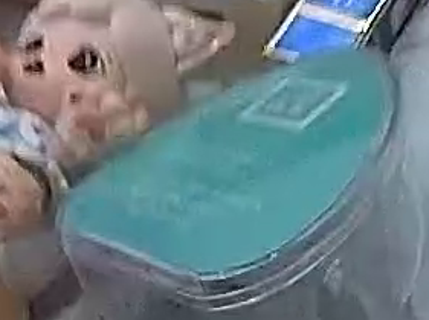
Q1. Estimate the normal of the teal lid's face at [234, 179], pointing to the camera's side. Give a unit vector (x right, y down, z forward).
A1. x=-0.25, y=-0.78, z=-0.58

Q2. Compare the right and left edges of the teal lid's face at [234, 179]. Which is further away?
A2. left

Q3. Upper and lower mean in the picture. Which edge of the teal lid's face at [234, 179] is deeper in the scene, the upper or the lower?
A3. upper

